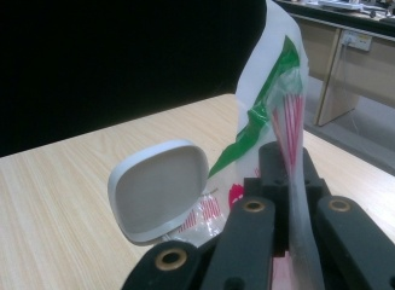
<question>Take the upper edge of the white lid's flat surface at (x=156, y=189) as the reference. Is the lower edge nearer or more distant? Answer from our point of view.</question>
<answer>More distant.</answer>
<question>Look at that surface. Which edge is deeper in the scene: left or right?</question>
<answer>The right edge.</answer>
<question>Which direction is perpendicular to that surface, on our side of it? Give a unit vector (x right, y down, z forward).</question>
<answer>[0.61, 0.43, -0.66]</answer>
